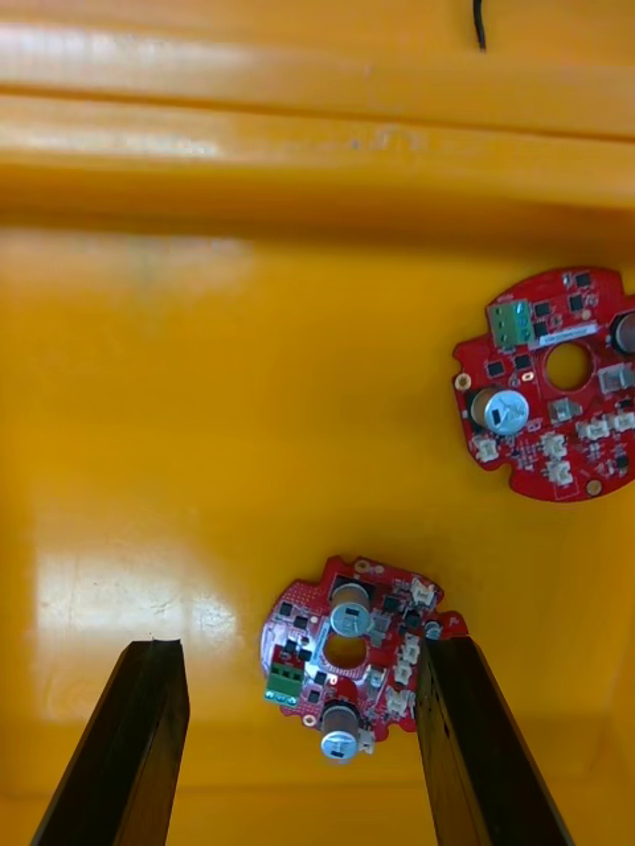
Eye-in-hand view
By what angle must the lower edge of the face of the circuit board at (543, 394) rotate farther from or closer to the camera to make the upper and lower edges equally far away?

turn it 5° closer to the camera

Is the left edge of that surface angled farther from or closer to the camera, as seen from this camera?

closer

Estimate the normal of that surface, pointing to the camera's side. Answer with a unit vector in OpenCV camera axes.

(0.07, 0.13, -0.99)

